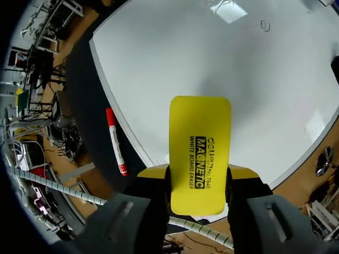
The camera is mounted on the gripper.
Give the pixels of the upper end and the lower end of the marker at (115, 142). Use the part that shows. (109, 107) and (125, 175)
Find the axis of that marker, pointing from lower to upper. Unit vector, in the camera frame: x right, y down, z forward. x=-0.20, y=-0.98, z=-0.05
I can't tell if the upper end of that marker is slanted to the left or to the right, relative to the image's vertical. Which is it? Left
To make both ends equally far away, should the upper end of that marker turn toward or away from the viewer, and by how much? Turn it 5° away from the viewer
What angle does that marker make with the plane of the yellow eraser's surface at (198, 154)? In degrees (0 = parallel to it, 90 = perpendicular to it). 8°
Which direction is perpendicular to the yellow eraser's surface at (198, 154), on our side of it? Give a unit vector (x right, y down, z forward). x=-0.17, y=-0.05, z=-0.98
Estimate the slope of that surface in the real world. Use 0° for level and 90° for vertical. 14°
